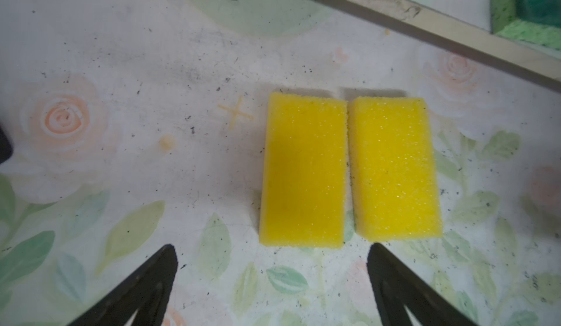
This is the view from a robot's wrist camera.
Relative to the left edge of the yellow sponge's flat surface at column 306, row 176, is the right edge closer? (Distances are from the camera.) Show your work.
Normal (right, down, forward): (0.16, -0.05, -0.99)
Result: nope

